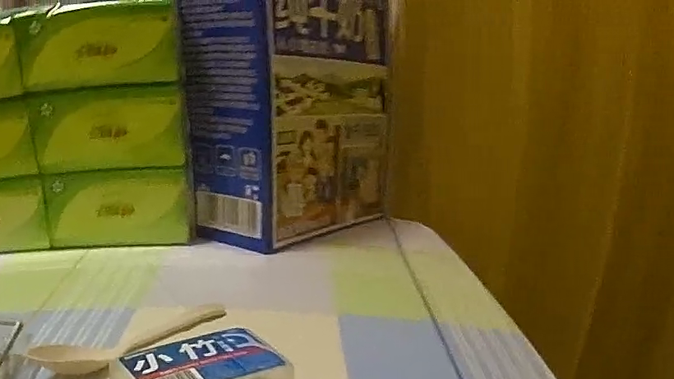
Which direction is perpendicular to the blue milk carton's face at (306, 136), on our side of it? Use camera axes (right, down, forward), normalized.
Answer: (0.84, 0.17, -0.51)
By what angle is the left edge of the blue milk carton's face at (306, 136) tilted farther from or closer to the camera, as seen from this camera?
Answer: 56 degrees closer to the camera
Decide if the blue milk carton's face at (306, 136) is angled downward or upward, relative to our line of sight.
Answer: downward
